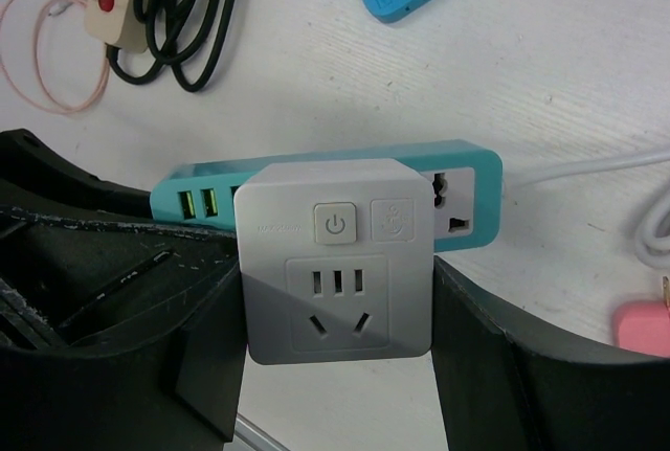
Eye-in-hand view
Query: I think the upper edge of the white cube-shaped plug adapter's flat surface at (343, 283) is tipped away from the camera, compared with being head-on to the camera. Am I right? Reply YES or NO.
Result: NO
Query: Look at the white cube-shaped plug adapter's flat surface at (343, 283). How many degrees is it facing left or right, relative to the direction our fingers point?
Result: 2° right
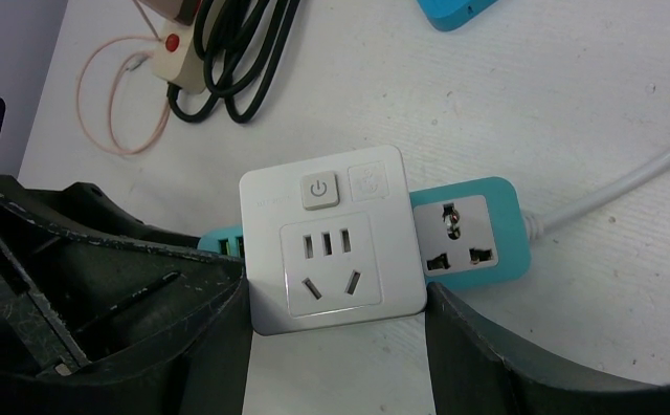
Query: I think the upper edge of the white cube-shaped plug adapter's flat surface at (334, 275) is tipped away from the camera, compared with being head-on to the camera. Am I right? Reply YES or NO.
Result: YES
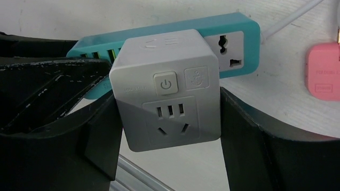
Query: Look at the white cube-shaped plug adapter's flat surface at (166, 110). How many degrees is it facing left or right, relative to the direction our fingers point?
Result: 2° right
